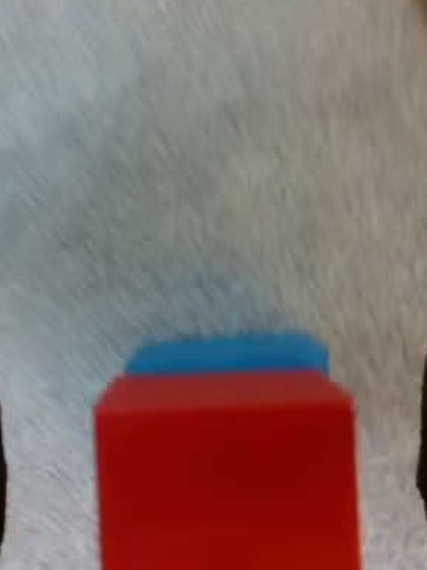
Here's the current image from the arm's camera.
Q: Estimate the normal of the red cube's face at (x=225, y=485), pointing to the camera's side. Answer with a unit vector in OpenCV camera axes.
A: (0.04, -0.03, -1.00)
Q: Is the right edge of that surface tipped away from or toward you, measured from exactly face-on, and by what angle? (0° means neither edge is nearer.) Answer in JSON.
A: {"direction": "away", "degrees": 3}
